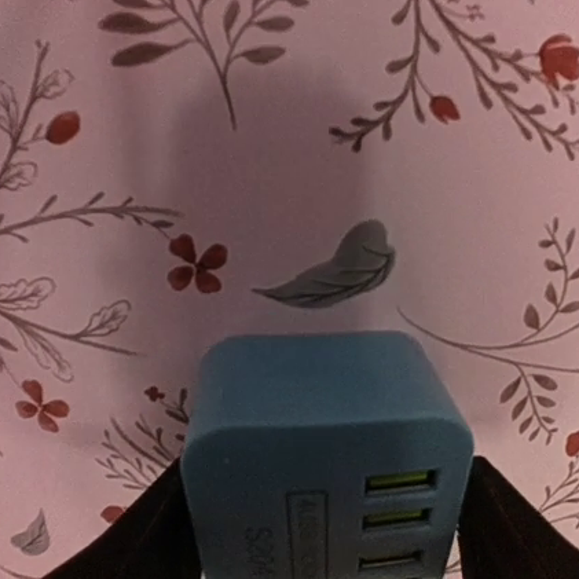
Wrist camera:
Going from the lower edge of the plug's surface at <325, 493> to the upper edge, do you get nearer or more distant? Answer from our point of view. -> nearer
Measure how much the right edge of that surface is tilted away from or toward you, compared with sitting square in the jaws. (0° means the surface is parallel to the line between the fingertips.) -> away by 6 degrees
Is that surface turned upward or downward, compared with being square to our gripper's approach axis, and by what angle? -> up by 12 degrees
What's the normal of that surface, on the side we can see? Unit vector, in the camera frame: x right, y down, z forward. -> [0.03, 0.32, -0.95]
